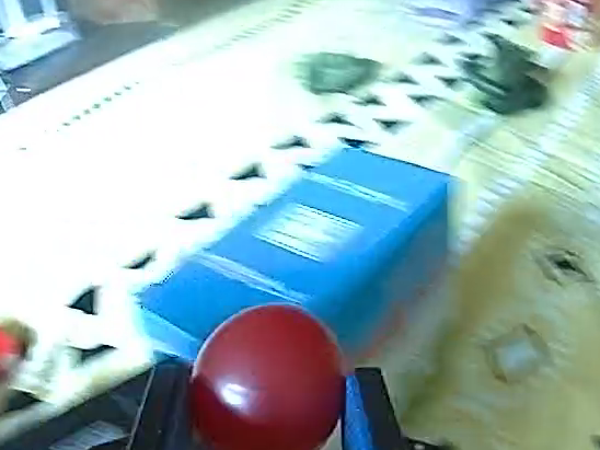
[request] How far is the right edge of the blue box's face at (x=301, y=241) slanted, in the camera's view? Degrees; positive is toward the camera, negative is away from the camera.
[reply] 7
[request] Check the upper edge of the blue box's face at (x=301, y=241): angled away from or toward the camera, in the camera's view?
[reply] Away from the camera.
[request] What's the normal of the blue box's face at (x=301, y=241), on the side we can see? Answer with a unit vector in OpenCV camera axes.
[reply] (-0.08, -0.82, -0.56)
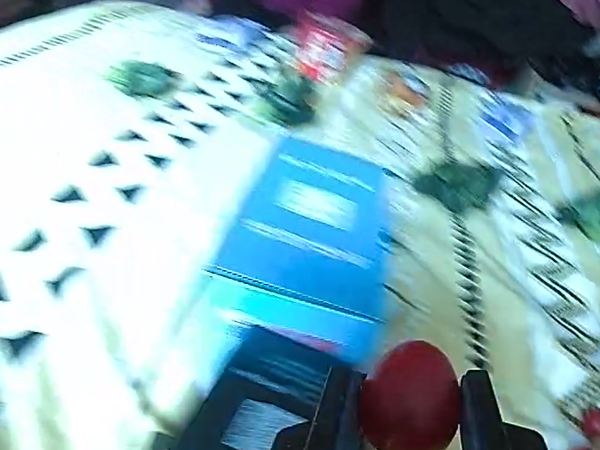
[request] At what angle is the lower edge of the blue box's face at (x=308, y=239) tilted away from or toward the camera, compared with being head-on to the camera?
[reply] 56 deg toward the camera.
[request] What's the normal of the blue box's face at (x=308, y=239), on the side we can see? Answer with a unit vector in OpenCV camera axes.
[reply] (0.25, -0.82, -0.52)
